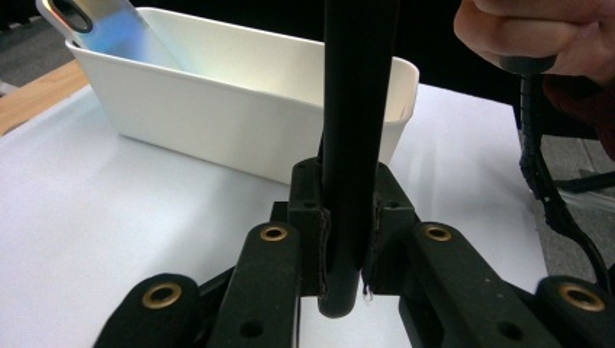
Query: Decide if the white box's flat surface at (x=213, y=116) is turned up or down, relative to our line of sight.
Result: down
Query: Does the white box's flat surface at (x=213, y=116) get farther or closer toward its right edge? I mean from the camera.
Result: closer
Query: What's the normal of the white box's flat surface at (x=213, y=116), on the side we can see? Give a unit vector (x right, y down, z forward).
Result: [-0.31, 0.70, -0.64]
